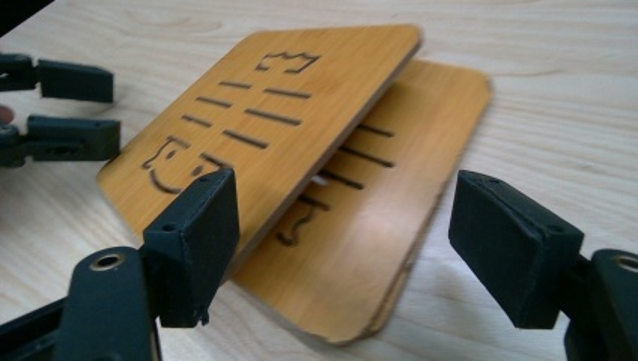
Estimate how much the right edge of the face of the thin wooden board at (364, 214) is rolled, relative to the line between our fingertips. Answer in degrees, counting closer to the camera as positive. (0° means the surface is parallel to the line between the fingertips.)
13

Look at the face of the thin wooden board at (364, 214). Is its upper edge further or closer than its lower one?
Further

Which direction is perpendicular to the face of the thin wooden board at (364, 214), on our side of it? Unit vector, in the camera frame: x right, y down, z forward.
[-0.22, -0.54, -0.81]

